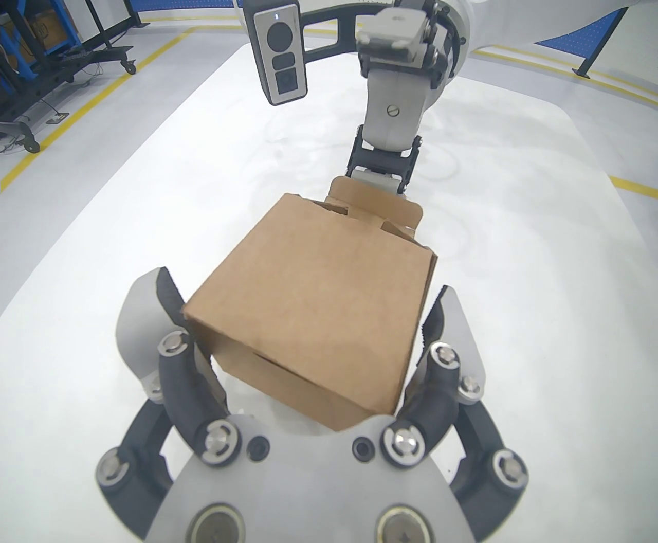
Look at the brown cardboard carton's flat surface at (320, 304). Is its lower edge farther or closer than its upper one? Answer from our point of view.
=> Closer
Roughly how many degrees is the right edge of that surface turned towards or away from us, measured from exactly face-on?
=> 4 degrees away
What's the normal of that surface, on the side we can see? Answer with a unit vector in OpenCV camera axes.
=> [0.10, -0.54, -0.84]
